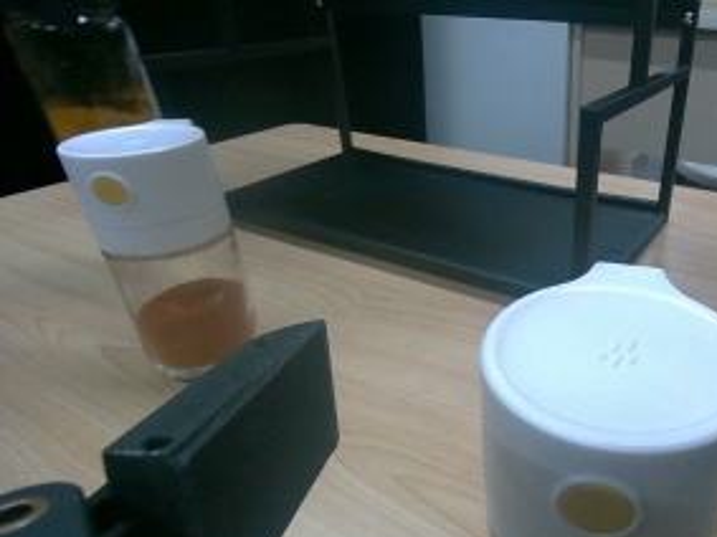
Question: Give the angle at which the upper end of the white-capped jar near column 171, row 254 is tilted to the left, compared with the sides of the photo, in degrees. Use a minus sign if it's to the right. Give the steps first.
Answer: Ends: upper column 124, row 123; lower column 212, row 372
Result: 20

